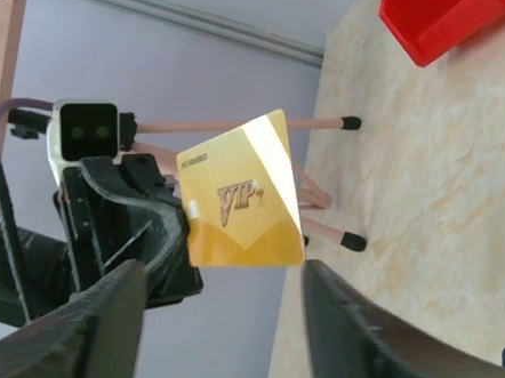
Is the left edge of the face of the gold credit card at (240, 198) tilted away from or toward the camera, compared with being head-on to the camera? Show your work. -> Normal (right, down, forward): (-0.80, 0.03, -0.59)
Result: away
